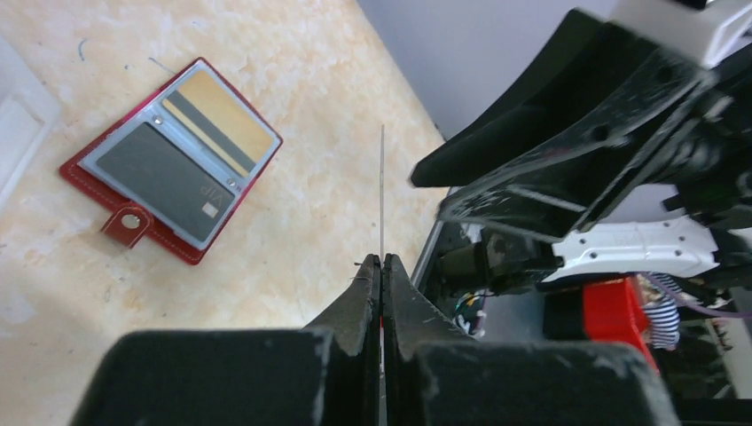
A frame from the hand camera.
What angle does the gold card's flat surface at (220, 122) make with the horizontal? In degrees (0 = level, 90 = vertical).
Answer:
5 degrees
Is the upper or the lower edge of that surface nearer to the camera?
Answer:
The lower edge
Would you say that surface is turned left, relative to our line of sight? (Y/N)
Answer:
N
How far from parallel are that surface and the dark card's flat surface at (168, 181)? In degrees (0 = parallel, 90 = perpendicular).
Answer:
8 degrees
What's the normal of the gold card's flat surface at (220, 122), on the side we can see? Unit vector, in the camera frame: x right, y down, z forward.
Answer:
x=0.72, y=-0.23, z=-0.66
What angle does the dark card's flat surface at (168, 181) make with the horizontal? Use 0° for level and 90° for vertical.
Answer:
3 degrees
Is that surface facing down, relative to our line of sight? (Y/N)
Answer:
N
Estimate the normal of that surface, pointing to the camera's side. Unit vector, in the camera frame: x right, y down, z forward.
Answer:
x=0.75, y=-0.34, z=-0.57
